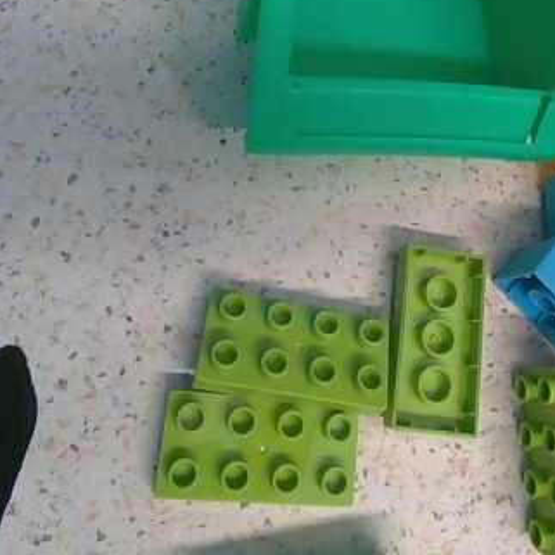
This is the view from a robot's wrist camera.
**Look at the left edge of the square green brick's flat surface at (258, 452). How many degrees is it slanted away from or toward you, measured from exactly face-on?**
9 degrees toward me.

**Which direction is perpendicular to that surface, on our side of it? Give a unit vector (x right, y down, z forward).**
(0.17, -0.13, -0.98)

